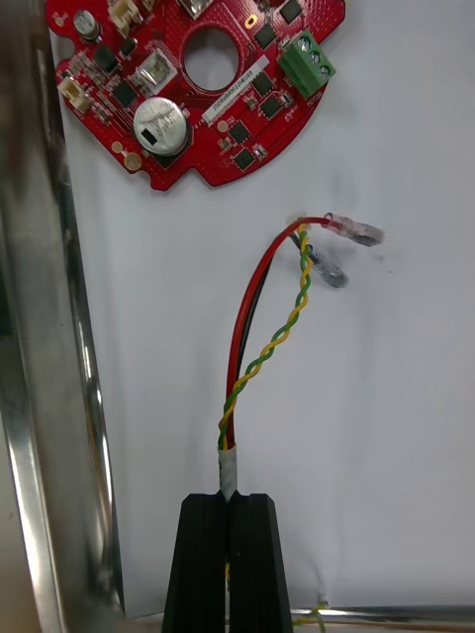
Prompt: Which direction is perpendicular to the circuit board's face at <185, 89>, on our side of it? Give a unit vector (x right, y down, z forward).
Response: x=0.08, y=0.34, z=-0.94

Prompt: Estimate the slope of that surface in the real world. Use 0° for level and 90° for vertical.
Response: 10 degrees

